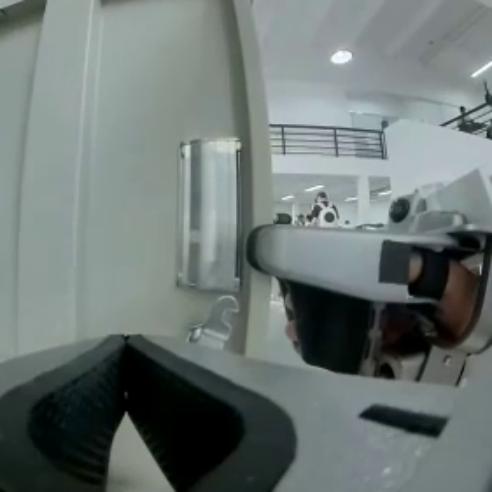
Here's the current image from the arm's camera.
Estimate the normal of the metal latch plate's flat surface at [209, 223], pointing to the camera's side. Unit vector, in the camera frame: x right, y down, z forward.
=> x=0.06, y=0.05, z=-1.00
